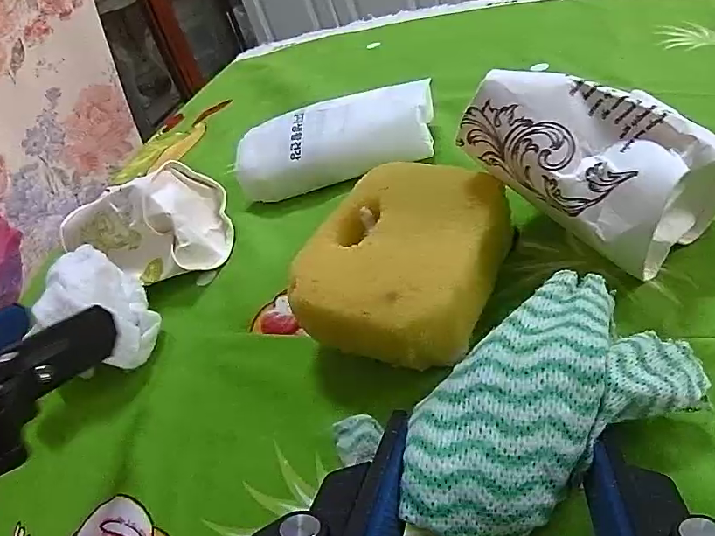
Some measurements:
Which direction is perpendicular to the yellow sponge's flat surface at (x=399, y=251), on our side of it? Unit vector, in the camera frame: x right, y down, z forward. x=-0.30, y=-0.68, z=-0.68
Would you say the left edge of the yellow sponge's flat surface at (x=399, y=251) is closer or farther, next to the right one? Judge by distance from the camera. farther
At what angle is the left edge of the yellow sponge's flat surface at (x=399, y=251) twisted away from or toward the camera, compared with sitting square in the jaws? 7 deg away
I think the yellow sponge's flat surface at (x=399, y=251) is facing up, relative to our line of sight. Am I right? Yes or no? yes
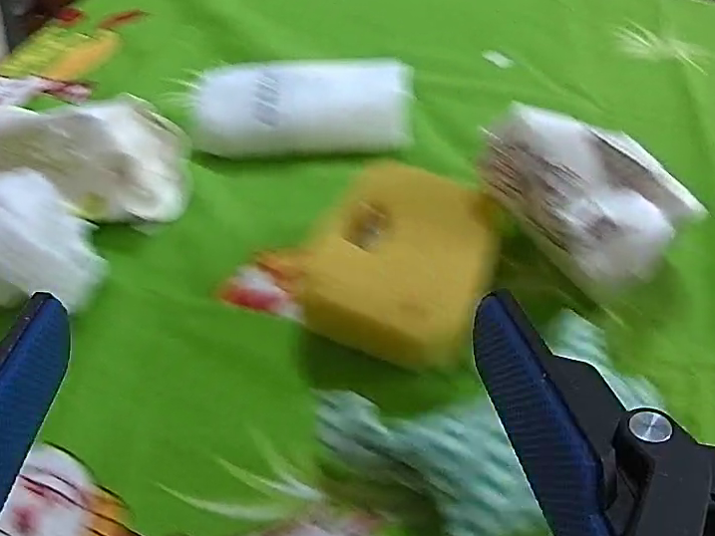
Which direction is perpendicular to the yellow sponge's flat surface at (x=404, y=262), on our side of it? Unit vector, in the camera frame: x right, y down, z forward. x=0.04, y=-0.62, z=-0.78
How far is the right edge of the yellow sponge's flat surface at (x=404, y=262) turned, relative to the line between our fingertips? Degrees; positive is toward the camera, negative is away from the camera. 3
